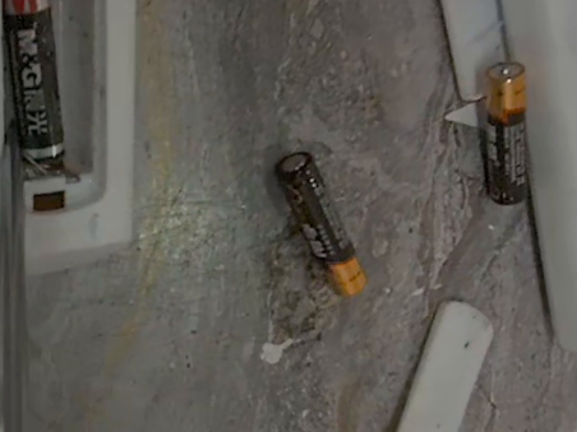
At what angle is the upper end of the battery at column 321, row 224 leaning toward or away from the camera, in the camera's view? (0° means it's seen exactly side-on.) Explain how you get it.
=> Ends: upper column 288, row 155; lower column 354, row 295
Axis, lower to upper (right, down, forward): [-0.37, -0.74, -0.57]
Result: toward by 36°
